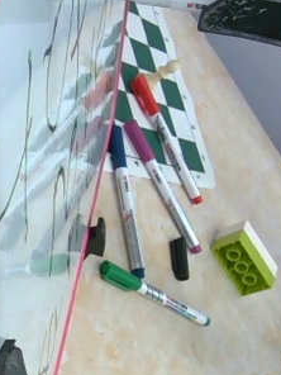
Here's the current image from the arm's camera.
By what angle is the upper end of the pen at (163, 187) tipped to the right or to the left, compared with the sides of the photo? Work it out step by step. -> Ends: upper (128, 121); lower (198, 253)
Result: 28° to the left
